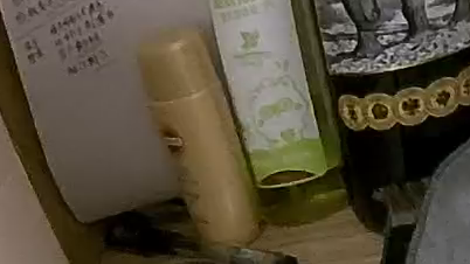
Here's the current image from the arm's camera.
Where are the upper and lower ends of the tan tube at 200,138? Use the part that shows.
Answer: 165,28 and 242,246
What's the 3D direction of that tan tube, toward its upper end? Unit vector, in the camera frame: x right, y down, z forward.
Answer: x=-0.36, y=-0.88, z=-0.31
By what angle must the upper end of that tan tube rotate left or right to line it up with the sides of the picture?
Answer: Turn it right by 20°.
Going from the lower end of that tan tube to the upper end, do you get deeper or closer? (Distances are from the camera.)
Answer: Closer.
